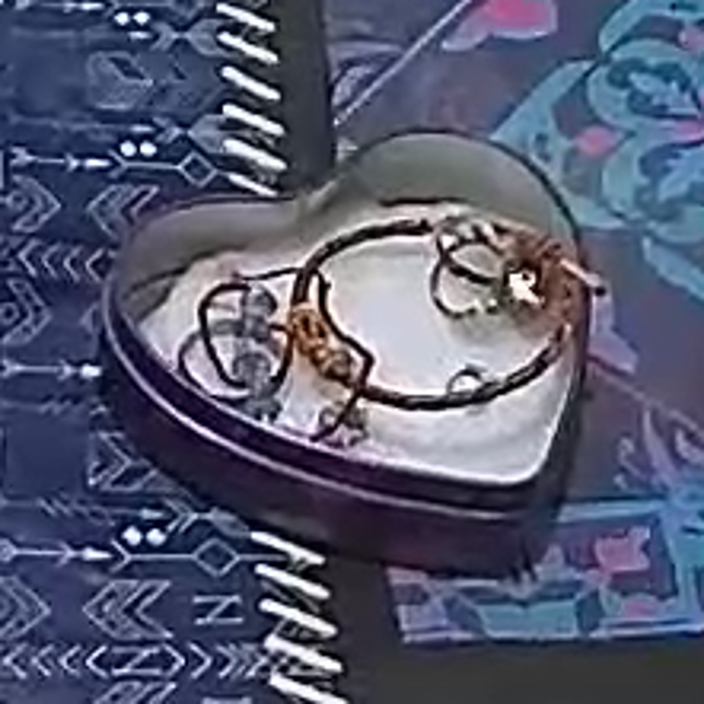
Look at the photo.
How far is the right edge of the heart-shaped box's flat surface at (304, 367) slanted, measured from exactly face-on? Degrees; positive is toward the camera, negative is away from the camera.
0
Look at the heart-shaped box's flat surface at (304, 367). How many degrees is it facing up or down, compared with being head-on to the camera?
Up by 41°.
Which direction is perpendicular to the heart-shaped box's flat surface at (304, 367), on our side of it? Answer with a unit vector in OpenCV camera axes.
[0.01, -0.66, -0.75]
